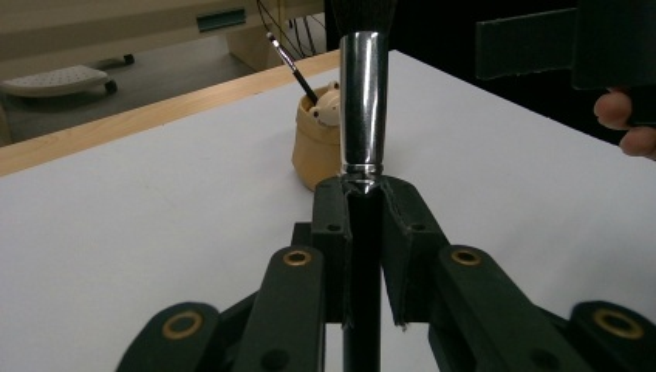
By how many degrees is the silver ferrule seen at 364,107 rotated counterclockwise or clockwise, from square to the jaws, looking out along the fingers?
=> CW by 1°
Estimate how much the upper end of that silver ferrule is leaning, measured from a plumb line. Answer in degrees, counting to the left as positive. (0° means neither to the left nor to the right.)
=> 5
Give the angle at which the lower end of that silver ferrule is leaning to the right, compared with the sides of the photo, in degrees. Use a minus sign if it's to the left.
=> -2
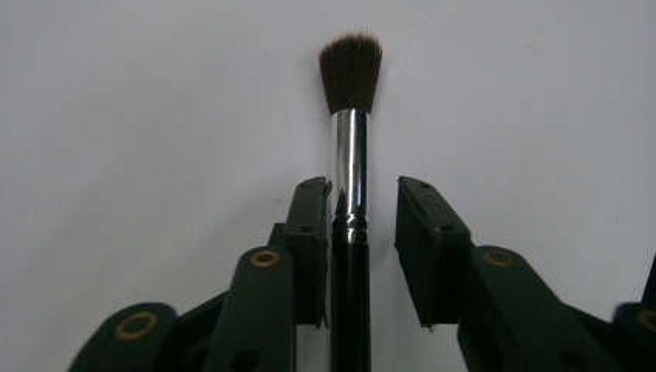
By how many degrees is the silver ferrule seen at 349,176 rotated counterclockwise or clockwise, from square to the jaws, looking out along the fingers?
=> CW by 1°
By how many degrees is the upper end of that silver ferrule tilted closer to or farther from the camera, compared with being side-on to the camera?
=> Farther by 21°
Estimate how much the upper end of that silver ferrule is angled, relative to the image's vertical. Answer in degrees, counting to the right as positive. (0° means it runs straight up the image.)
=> 0
